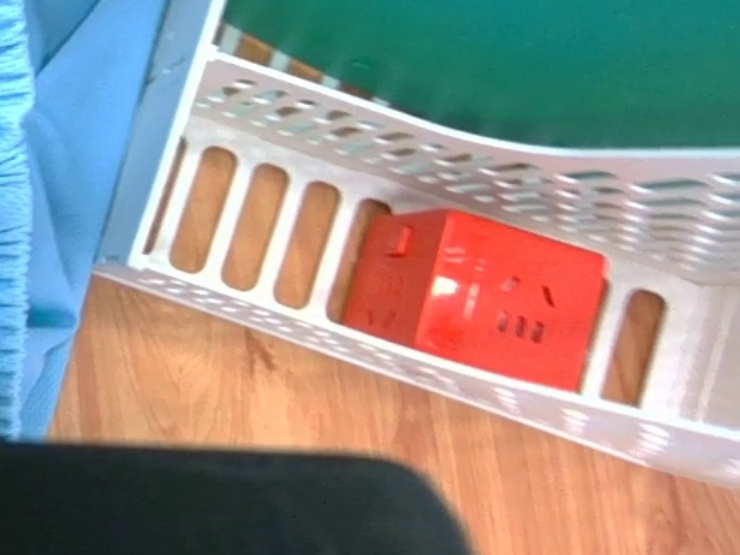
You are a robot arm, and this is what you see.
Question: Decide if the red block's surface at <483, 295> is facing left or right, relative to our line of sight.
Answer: right

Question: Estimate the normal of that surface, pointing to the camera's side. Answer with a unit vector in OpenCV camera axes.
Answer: x=0.46, y=-0.04, z=-0.89

